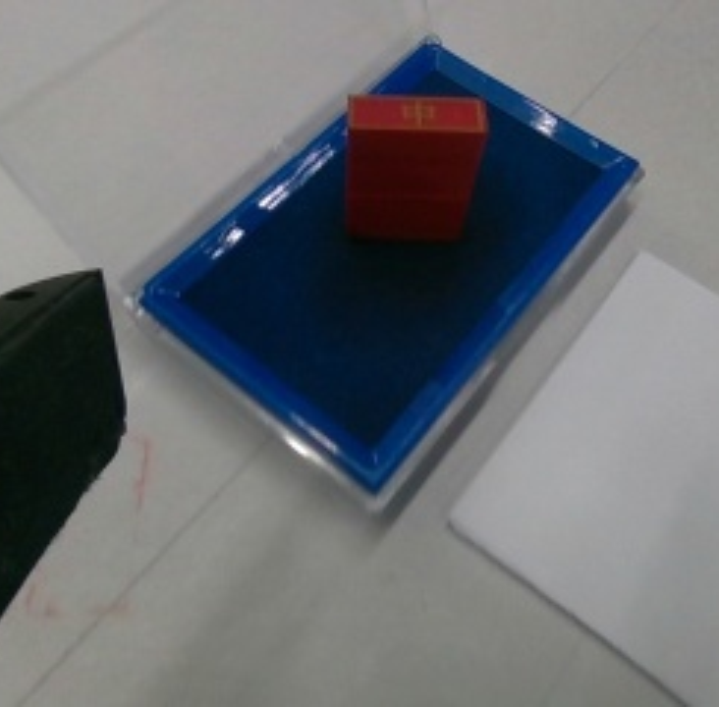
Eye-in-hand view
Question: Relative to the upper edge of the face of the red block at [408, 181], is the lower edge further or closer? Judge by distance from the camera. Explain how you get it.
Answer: Normal (right, down, forward): (-0.03, 0.89, -0.45)
Result: Further.

